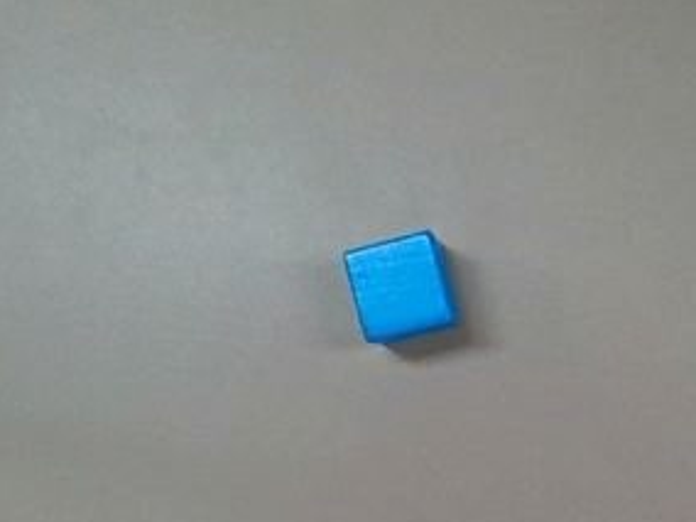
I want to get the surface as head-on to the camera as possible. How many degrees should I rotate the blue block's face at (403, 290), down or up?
Turn it 2 degrees up
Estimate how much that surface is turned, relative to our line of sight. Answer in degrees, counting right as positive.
-12
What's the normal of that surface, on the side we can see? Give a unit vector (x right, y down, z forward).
(-0.26, 0.01, -0.96)
